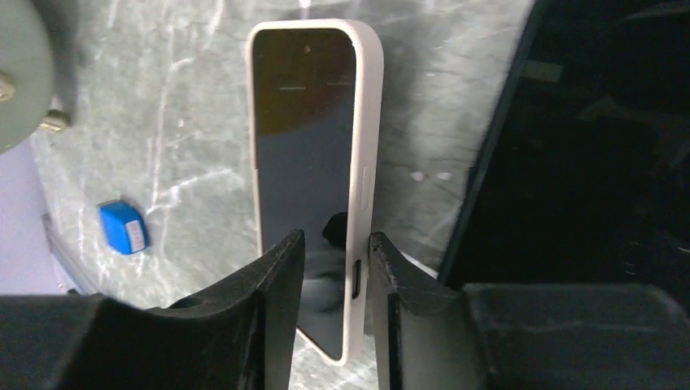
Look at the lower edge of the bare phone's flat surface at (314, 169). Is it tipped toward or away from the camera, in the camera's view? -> Away from the camera.
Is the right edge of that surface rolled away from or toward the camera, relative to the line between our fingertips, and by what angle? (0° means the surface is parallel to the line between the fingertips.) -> Toward the camera by 43°.
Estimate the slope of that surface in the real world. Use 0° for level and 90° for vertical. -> 5°.
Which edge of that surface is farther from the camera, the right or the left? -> The left edge.
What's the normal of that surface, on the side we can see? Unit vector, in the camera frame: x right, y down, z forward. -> [-0.69, 0.23, -0.68]
